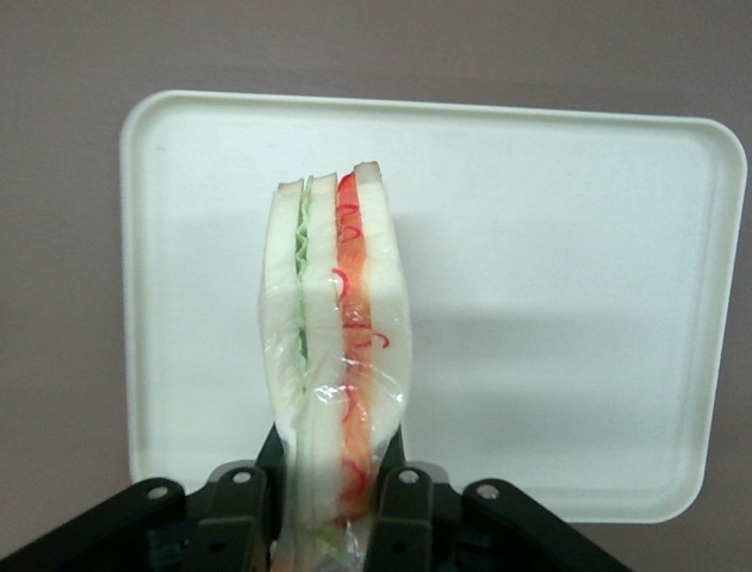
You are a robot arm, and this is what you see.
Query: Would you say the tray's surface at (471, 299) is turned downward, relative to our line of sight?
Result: Yes.
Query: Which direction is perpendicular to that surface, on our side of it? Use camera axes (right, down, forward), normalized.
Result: x=0.03, y=0.11, z=-0.99
